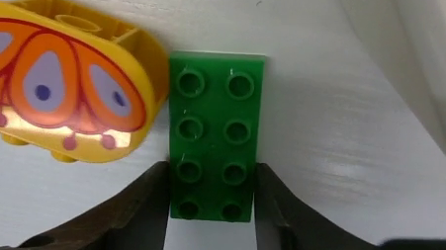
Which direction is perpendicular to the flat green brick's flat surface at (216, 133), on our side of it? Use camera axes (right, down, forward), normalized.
[-0.05, 0.31, -0.95]
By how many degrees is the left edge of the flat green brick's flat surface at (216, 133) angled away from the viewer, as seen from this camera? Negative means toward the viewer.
4
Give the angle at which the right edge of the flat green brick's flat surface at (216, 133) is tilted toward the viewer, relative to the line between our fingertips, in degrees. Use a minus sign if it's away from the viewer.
2
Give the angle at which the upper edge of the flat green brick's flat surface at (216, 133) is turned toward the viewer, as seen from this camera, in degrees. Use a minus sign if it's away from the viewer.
20
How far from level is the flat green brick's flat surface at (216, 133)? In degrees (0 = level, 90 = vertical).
4°.
